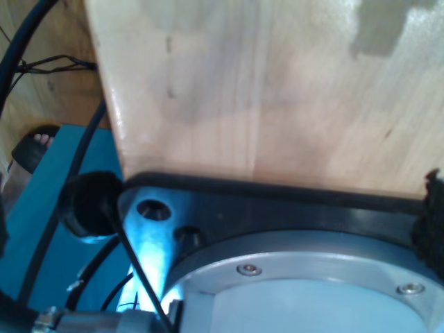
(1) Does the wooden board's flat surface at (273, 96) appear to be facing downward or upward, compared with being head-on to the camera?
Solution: Downward
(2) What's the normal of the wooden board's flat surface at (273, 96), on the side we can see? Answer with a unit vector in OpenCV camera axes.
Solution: (-0.12, 0.71, -0.70)
